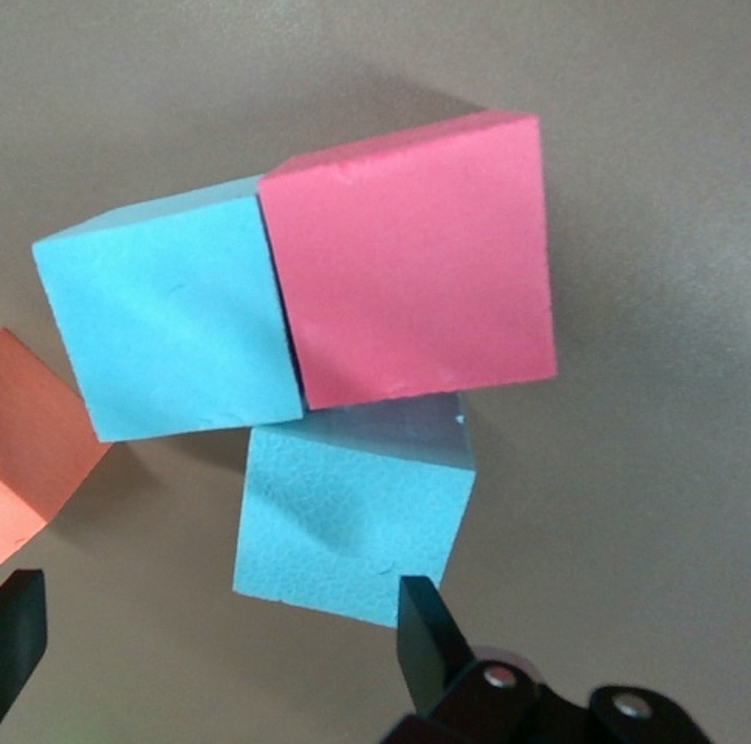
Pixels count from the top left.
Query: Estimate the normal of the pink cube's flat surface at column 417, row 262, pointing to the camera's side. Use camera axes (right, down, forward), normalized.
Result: [-0.01, 0.39, -0.92]
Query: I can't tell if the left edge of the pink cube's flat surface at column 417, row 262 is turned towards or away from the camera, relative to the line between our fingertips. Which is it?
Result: Away
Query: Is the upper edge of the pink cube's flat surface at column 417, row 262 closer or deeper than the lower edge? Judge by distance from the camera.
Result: Closer
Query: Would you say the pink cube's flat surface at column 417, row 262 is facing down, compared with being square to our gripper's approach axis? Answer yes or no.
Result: Yes
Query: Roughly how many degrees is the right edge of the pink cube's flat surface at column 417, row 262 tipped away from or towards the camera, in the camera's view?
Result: 4 degrees away
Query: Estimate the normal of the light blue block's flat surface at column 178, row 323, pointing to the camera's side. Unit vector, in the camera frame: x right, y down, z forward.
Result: [0.00, 0.39, -0.92]
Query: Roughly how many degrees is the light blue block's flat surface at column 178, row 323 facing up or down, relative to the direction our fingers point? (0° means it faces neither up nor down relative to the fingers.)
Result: 19 degrees down
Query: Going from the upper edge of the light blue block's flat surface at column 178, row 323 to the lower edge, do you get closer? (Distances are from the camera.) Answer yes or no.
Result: No
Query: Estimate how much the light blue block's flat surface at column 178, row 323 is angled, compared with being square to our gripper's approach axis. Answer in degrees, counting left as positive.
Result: 11
